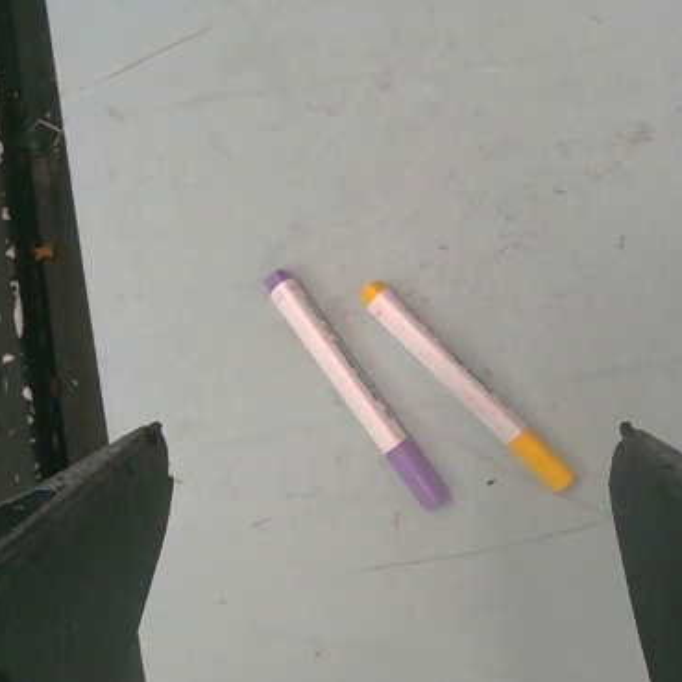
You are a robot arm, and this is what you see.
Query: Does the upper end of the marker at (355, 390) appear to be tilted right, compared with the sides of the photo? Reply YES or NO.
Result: NO
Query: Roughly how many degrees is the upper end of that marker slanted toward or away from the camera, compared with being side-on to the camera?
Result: 4° away
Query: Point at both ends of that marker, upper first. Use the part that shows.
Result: (270, 274) and (440, 506)
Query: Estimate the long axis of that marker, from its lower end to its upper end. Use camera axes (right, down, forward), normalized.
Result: [-0.59, -0.80, 0.13]
